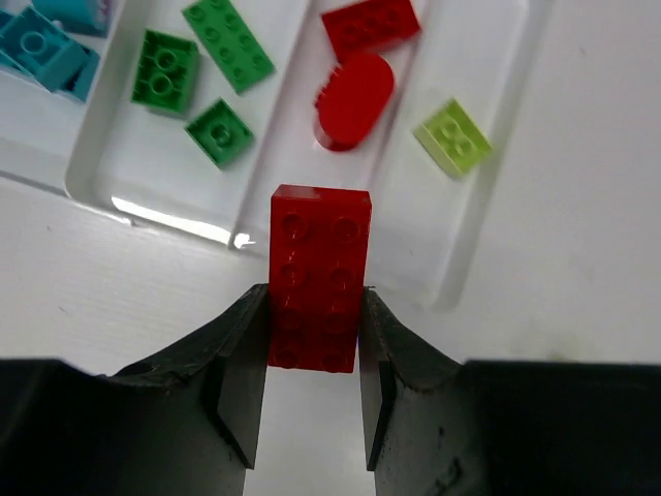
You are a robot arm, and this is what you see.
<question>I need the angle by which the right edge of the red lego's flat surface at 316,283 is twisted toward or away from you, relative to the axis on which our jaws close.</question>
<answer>2° away</answer>
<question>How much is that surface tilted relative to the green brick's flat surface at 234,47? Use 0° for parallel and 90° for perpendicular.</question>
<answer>18°</answer>
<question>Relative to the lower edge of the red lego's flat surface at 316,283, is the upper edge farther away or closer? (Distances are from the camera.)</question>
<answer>Closer</answer>
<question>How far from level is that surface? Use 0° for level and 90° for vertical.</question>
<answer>18°</answer>
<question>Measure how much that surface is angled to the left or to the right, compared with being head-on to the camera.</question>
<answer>0°</answer>
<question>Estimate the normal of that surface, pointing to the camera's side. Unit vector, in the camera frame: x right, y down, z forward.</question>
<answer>x=0.03, y=0.33, z=-0.94</answer>
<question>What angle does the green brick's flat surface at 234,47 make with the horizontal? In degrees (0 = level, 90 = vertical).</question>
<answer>1°</answer>
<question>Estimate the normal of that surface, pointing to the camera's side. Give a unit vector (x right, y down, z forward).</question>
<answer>x=0.13, y=0.03, z=-0.99</answer>
